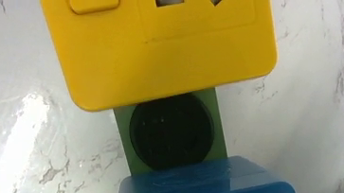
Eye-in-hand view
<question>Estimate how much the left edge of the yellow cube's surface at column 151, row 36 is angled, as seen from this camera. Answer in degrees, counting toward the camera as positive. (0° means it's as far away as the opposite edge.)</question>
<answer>2</answer>
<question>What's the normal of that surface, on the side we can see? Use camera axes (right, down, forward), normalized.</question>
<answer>x=0.08, y=0.11, z=-0.99</answer>
